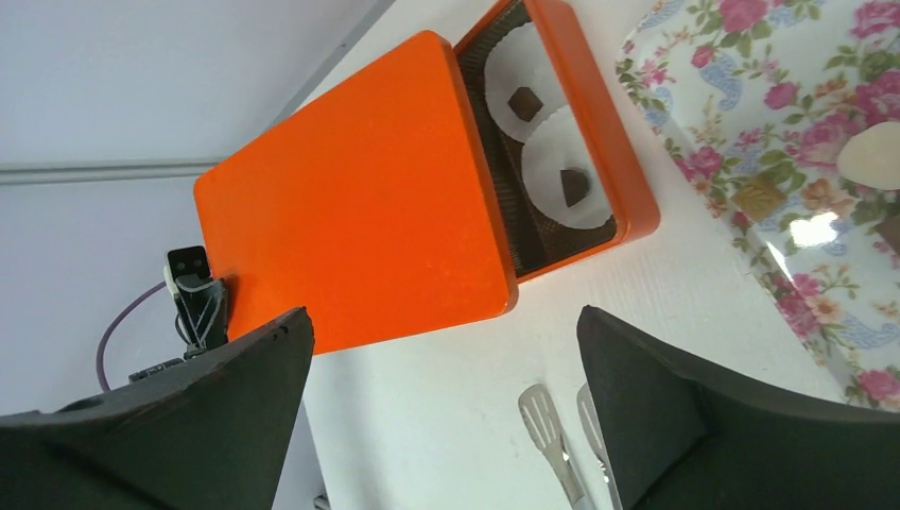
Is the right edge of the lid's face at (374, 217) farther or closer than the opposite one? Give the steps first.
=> Normal (right, down, forward): (-0.53, 0.06, -0.85)
Result: closer
